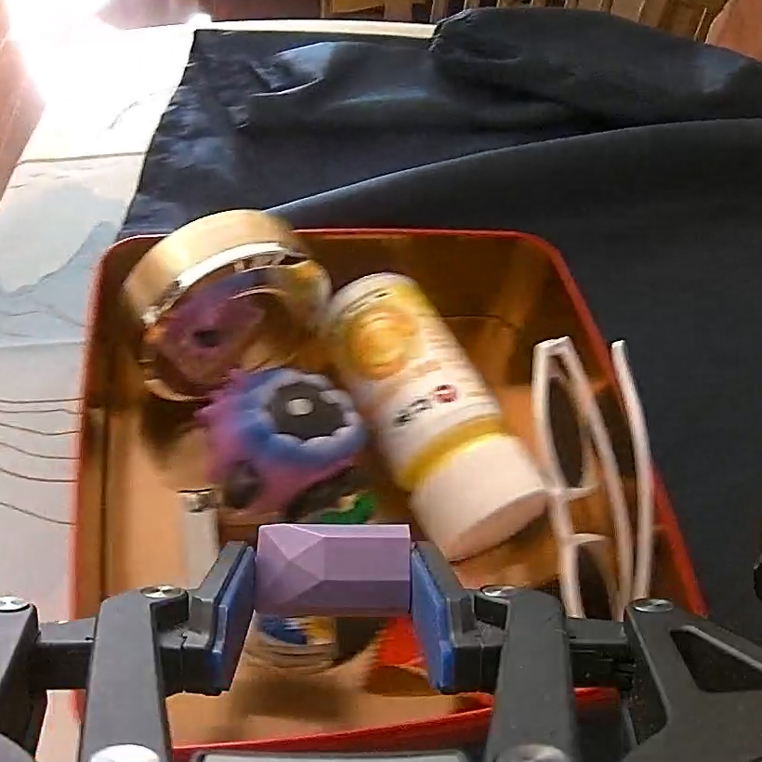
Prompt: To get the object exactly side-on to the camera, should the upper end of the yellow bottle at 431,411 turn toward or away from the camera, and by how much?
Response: Turn it 24° toward the camera

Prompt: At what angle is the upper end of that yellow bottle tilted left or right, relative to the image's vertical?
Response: 27° left

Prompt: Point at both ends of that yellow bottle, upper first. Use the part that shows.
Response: 360,277 and 499,545

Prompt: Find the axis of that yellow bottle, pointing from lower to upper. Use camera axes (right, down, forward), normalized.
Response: (-0.40, -0.80, 0.45)

